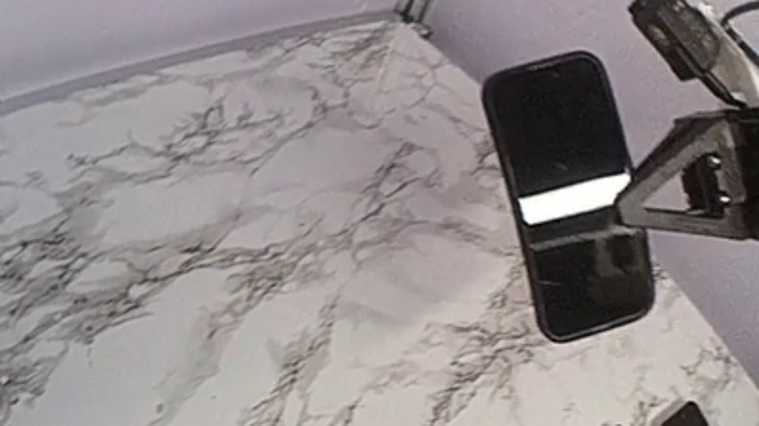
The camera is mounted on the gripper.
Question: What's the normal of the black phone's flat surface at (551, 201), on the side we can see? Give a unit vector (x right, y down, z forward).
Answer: (0.03, 0.08, -1.00)

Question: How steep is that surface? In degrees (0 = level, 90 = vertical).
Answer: 52 degrees

